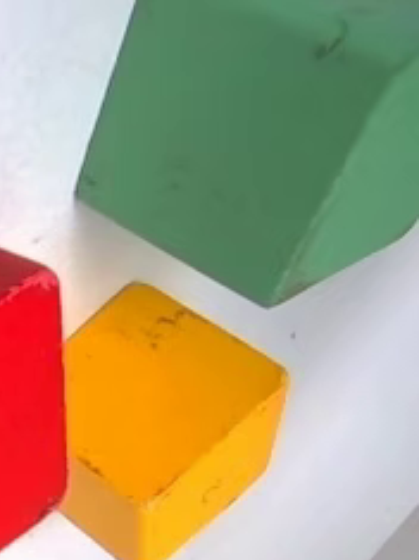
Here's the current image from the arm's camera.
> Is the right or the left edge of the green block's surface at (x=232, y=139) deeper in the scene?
Left
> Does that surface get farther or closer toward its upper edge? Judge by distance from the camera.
Closer
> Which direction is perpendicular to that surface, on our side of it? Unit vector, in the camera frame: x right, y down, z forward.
x=-0.50, y=0.33, z=-0.80
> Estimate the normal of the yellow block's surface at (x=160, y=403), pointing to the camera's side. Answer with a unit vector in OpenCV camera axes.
x=0.03, y=-0.55, z=-0.83
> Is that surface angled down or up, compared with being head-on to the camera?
Up
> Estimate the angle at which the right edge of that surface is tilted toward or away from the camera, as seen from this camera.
1° away
